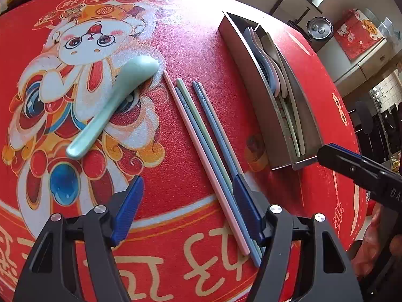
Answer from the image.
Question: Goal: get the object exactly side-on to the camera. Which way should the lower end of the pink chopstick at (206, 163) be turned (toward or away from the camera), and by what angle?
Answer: Turn it 3 degrees away from the camera

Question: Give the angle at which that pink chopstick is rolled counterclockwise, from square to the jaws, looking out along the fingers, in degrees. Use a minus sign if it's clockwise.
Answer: 27

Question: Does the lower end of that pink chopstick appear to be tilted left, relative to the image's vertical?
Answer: No

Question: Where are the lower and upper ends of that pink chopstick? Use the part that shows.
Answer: (246, 255) and (163, 70)

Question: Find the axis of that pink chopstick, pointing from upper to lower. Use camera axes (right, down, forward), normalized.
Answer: [0.41, 0.90, -0.12]

